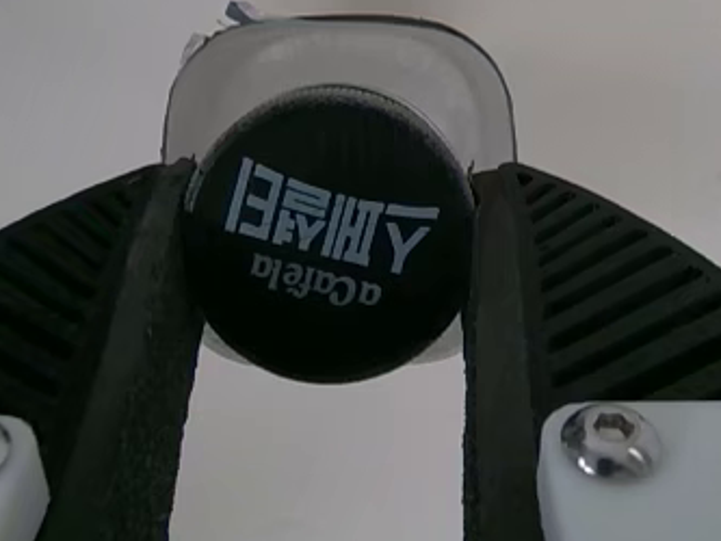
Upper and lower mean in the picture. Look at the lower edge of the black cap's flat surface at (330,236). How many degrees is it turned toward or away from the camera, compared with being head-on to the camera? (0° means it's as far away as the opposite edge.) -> 12° away
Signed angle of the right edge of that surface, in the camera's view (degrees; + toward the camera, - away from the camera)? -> 5
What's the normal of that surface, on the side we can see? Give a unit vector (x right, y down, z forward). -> [-0.04, 0.24, -0.97]
